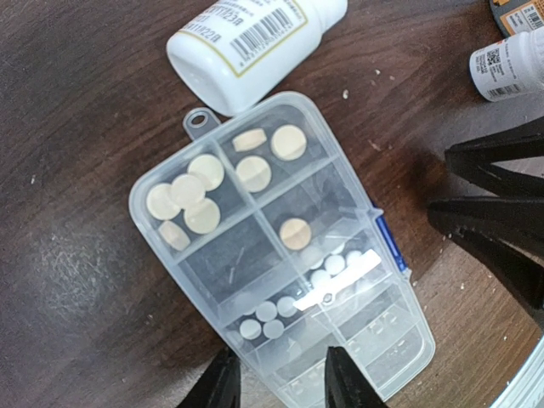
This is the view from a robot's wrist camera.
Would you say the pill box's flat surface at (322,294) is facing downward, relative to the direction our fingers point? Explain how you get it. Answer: Normal (right, down, forward): x=0.20, y=0.01, z=-0.98
Fingers: x=0.04, y=-0.38, z=0.92
Result: nope
